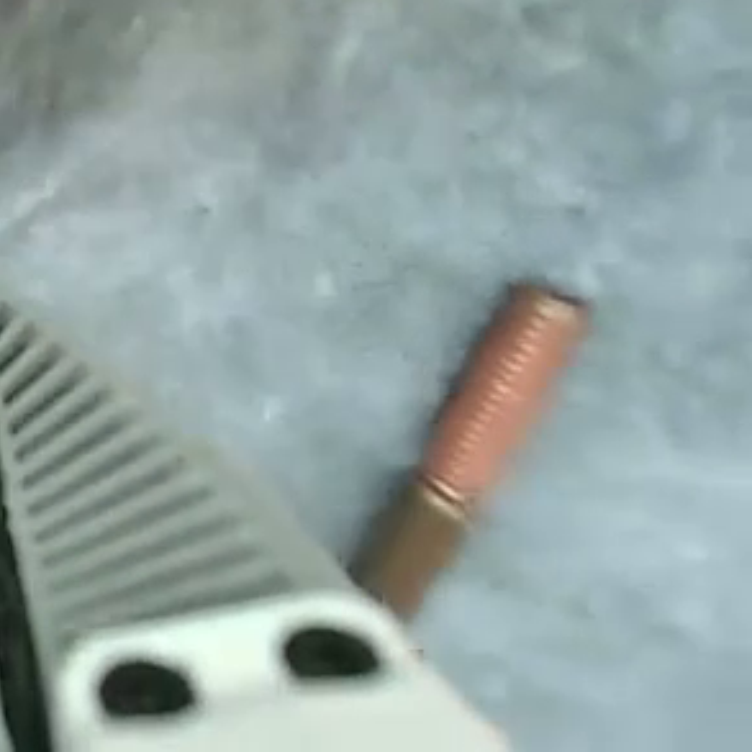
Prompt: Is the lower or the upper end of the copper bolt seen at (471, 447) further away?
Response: Lower.

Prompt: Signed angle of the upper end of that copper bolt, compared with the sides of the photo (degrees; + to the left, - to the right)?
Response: -29

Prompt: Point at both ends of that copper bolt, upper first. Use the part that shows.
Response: (559, 290) and (383, 604)

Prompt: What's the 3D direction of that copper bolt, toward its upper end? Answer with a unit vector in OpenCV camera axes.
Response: [0.37, -0.76, -0.53]

